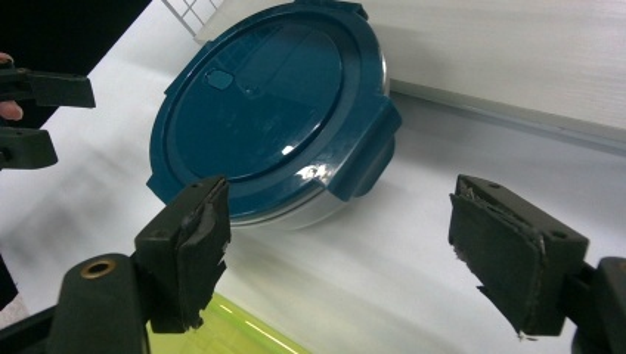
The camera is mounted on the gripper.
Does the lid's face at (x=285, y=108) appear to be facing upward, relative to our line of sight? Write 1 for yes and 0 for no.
1

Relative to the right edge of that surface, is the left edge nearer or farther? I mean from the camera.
farther

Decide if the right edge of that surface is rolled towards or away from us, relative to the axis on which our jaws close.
towards

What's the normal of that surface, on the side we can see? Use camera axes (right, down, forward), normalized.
(-0.37, -0.43, -0.82)

